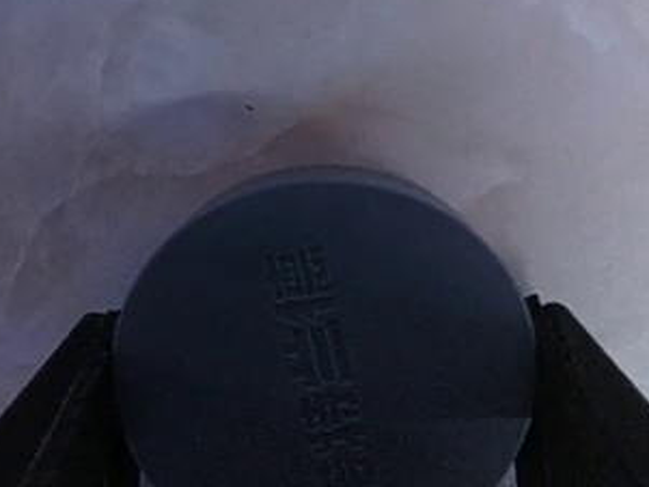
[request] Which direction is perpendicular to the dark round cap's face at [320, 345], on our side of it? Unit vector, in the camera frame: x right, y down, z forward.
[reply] [-0.04, 0.10, -0.99]
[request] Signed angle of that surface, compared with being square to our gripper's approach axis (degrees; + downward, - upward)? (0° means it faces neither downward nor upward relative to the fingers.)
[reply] -41
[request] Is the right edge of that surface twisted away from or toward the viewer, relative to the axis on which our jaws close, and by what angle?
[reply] toward by 2 degrees
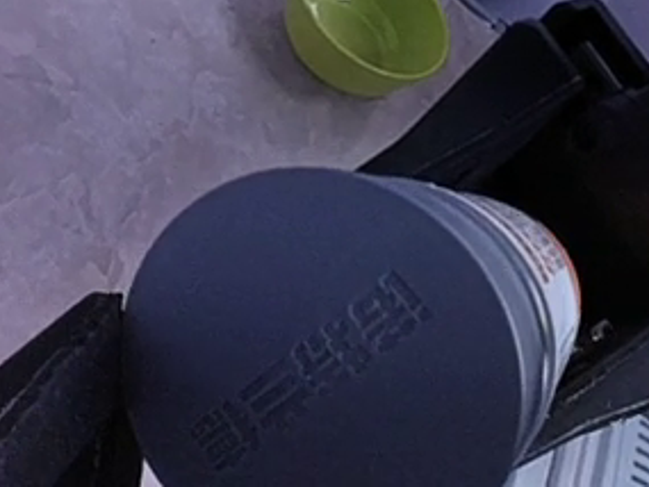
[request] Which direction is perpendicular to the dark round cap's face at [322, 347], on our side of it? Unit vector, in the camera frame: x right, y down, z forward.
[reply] [-0.37, 0.01, -0.93]
